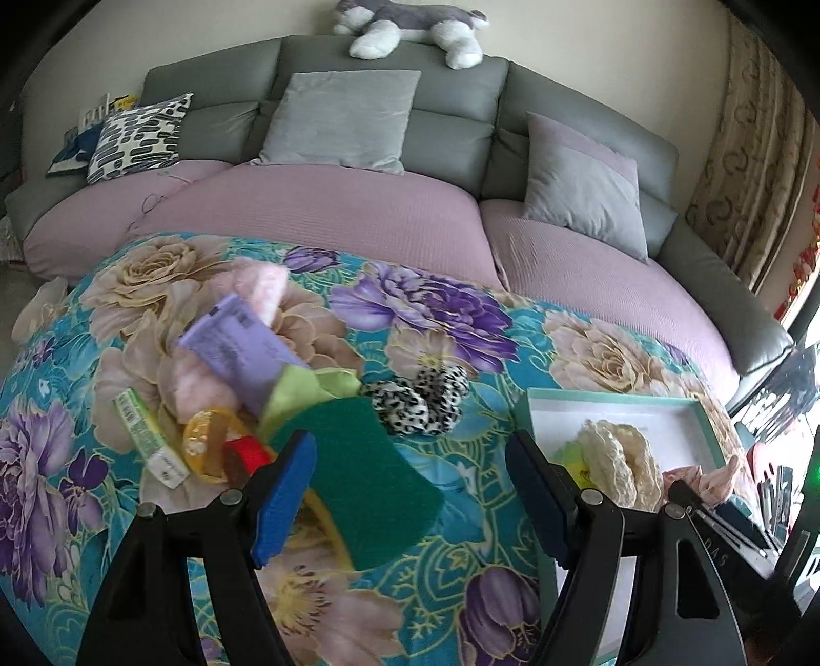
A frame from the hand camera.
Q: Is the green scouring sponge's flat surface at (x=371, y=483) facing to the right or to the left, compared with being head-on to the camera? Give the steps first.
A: Normal (right, down, forward): [0.45, -0.71, -0.54]
Result: right
